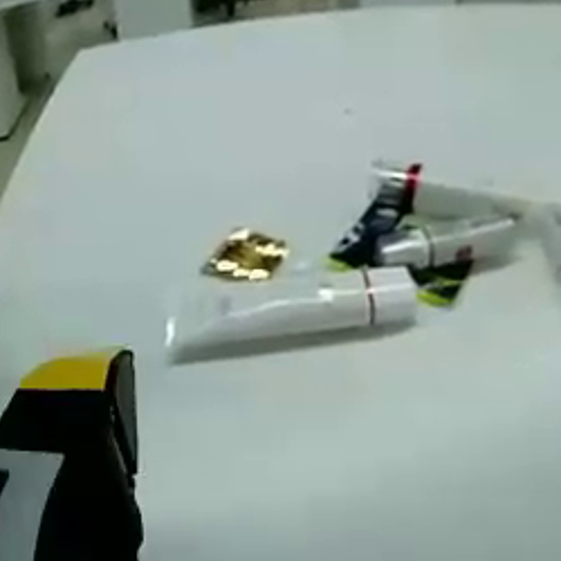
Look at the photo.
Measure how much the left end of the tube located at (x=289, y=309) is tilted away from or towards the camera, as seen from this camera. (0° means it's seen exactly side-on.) Away by 4°
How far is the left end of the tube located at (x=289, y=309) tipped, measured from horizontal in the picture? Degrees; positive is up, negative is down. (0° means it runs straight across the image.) -7
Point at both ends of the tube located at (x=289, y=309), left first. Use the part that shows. (x=162, y=321) and (x=416, y=290)
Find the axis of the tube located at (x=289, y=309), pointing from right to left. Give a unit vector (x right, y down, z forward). (-0.99, 0.13, 0.08)
